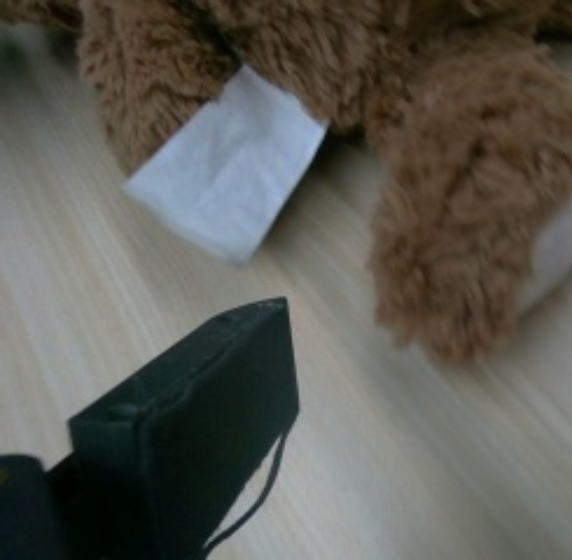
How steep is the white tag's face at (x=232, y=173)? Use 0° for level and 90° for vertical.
29 degrees.
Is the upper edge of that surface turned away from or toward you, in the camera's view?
Away.
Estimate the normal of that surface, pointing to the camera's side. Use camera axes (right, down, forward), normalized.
x=-0.06, y=-0.14, z=-0.99
